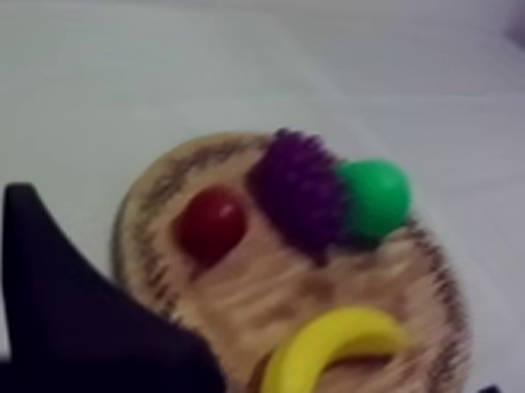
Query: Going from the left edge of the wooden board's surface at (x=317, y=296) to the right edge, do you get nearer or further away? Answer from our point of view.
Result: Further away
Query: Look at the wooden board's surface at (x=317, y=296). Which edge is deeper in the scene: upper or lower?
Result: Upper
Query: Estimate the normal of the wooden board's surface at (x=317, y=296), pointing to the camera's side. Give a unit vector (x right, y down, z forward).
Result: x=0.34, y=-0.75, z=-0.56
